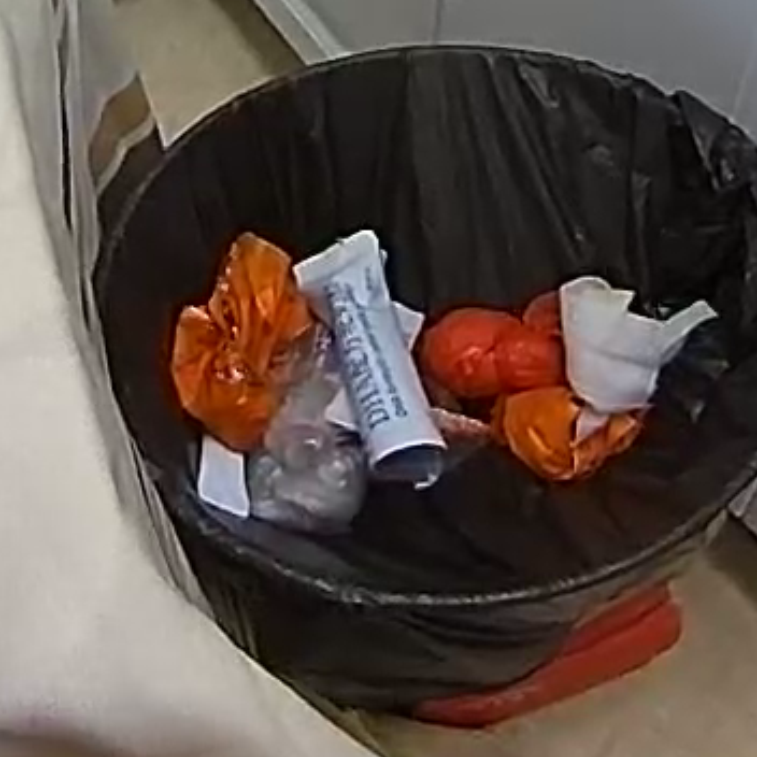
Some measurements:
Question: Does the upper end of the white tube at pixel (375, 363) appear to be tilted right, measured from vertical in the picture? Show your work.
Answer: Ends: upper (333, 238); lower (418, 486)
Result: Nope

